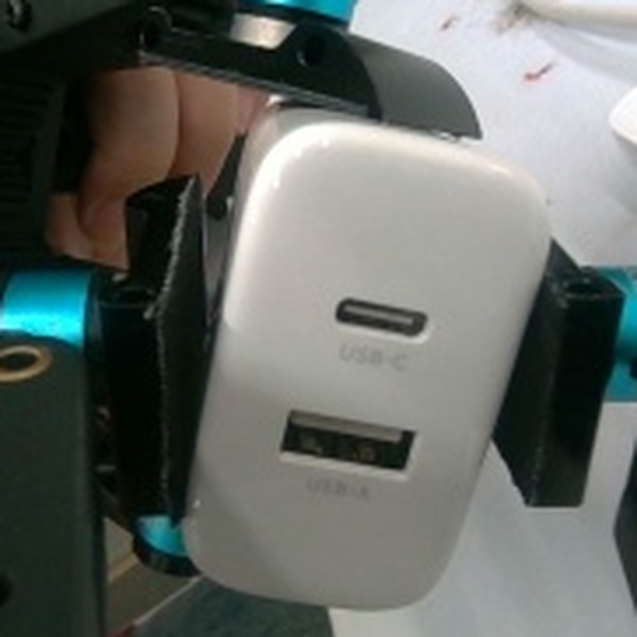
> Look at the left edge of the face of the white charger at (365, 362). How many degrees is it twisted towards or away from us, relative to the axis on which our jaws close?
towards by 2 degrees
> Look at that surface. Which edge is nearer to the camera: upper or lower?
upper
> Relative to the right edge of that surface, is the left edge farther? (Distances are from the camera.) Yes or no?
no
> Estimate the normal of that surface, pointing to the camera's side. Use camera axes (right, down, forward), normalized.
(0.10, 0.26, -0.96)
